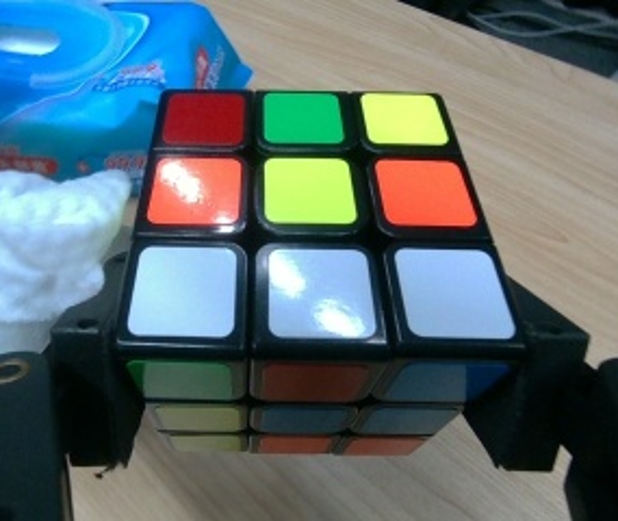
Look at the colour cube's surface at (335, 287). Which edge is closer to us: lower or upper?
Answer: lower
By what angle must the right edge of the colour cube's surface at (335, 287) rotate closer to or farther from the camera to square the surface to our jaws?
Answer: turn it 1 degree closer to the camera
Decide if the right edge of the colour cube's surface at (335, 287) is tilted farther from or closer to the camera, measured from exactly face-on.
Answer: farther
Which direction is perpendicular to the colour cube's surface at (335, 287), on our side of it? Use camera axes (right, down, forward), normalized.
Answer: x=0.14, y=-0.49, z=-0.86
